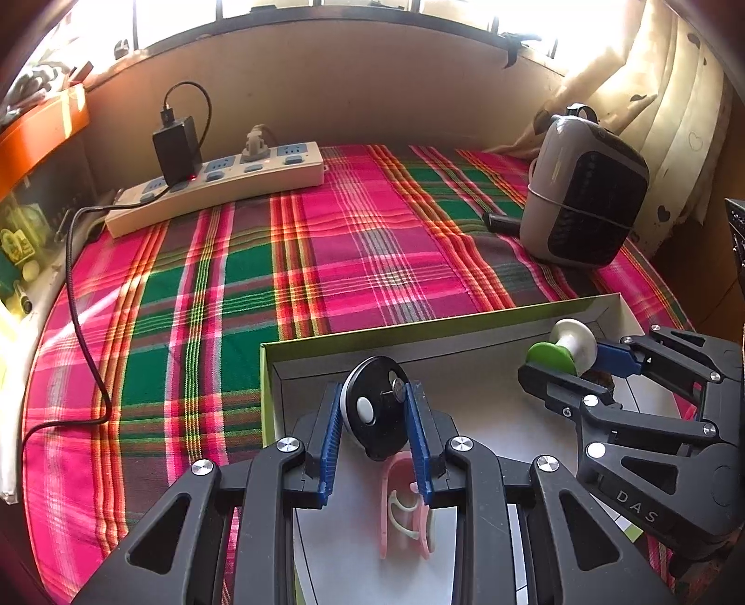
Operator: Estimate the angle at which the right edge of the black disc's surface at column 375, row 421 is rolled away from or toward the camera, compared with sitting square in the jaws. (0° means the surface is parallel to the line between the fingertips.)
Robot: Away by 30°
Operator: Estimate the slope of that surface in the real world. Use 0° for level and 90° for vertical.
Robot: 32°
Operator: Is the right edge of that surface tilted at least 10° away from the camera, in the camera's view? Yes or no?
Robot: Yes
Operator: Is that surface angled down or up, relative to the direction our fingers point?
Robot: Up
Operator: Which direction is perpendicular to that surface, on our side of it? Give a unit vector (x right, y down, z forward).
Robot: [0.52, -0.32, -0.79]
